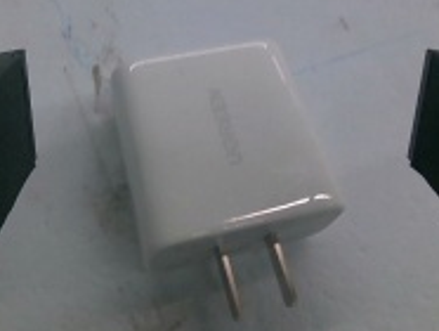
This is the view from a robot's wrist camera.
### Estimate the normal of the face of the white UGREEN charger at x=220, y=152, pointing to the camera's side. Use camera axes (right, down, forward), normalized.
x=0.12, y=-0.39, z=-0.91

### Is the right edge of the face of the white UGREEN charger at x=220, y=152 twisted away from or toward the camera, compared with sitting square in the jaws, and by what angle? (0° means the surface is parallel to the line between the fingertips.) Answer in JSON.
{"direction": "away", "degrees": 3}

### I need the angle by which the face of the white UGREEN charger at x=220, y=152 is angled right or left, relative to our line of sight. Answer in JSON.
{"direction": "right", "degrees": 8}

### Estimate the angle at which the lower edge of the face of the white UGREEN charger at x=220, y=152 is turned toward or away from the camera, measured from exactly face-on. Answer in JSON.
{"direction": "toward", "degrees": 25}

